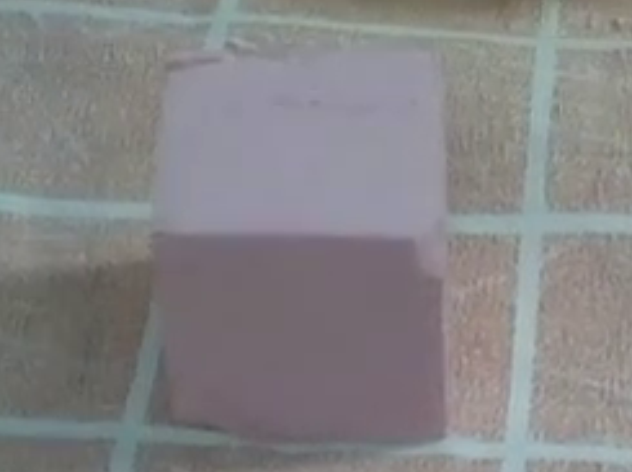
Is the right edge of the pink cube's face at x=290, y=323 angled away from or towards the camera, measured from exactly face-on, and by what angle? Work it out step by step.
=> Normal (right, down, forward): (-0.07, 0.67, -0.74)
Result: Towards by 7°
